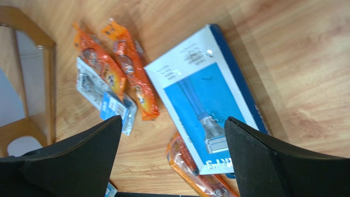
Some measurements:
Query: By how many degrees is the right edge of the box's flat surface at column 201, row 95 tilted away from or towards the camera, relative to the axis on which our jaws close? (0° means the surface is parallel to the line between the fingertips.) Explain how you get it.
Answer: Normal (right, down, forward): (-0.50, 0.36, -0.79)
Line between the fingertips: (1.00, -0.01, 0.00)
Result: towards the camera by 30 deg
